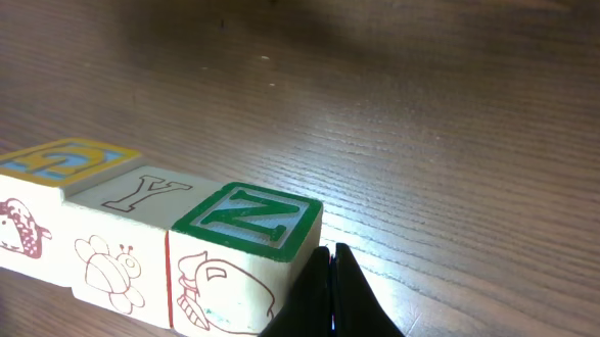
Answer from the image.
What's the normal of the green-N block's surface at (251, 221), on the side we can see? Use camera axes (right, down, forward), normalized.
[0.09, -0.91, -0.40]
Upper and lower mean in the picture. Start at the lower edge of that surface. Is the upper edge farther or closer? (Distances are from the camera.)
farther
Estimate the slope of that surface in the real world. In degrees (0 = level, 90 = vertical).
77°
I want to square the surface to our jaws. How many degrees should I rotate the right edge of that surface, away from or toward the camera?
turn it toward the camera by 6°
